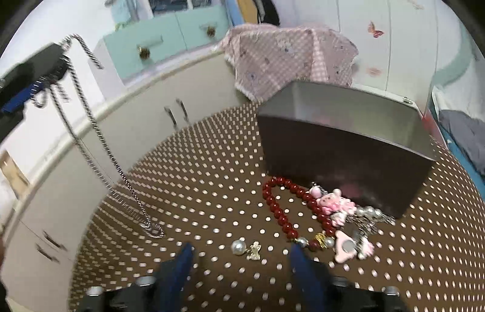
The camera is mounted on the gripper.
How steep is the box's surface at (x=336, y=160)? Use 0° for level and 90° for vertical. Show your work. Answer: Normal (right, down, forward): (-0.53, 0.60, -0.59)
Up: (-0.20, -0.77, -0.61)
Result: 90°
